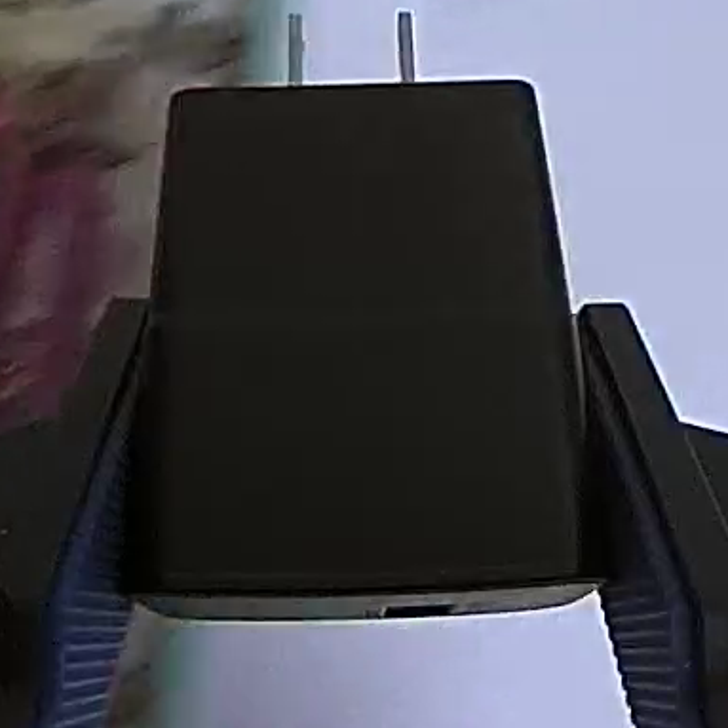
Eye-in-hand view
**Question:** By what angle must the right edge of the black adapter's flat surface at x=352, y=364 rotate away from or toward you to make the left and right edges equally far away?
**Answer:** Turn it 1° away from me

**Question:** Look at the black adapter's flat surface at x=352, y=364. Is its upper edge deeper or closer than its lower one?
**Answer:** Deeper

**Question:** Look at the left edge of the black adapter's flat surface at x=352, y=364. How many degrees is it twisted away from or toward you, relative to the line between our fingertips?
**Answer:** 1° away

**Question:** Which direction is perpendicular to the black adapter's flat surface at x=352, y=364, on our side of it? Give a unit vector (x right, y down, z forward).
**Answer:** [0.00, -0.31, -0.95]

